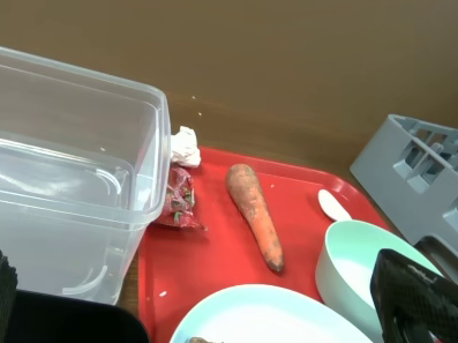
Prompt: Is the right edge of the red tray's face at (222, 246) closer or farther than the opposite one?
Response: farther

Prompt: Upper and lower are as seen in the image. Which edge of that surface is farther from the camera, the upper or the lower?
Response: upper

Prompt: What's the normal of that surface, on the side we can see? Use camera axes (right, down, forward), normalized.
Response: (0.35, -0.78, -0.52)

